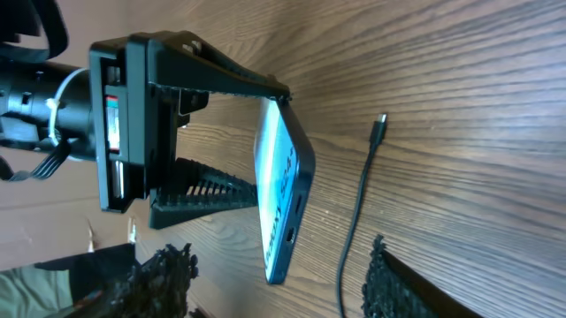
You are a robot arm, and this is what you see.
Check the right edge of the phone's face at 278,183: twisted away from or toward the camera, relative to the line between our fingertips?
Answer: Toward
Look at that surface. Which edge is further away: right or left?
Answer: Left
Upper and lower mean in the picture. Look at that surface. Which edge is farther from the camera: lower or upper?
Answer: Upper
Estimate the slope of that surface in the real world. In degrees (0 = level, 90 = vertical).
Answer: 33°
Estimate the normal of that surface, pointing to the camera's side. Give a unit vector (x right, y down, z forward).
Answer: [-0.97, -0.11, -0.21]
